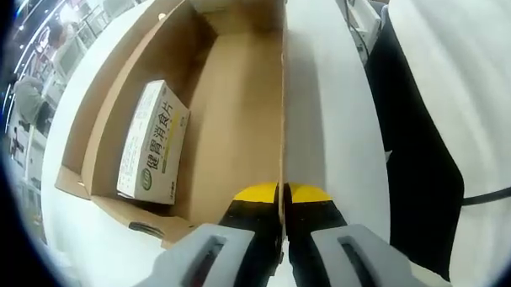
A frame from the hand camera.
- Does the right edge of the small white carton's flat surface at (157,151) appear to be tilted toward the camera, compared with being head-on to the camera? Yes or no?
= No
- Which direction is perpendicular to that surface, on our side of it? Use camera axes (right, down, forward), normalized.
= [0.98, 0.00, -0.19]
